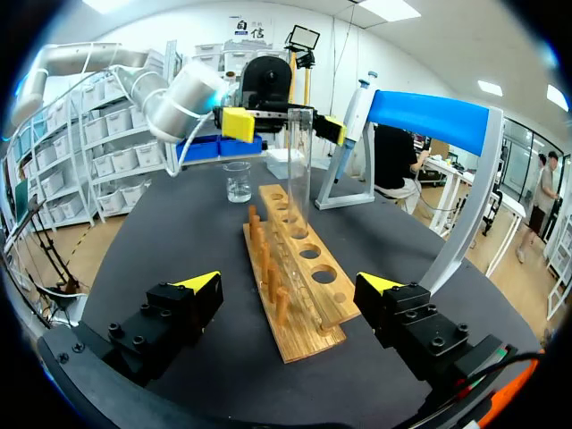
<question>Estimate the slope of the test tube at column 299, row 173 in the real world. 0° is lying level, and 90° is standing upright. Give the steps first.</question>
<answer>Ends: lower column 296, row 238; upper column 301, row 108
Axis, upper to lower (right, down, forward): (0.00, 0.85, 0.52)
Up: (0.02, -0.85, -0.53)
Result: 89°.</answer>
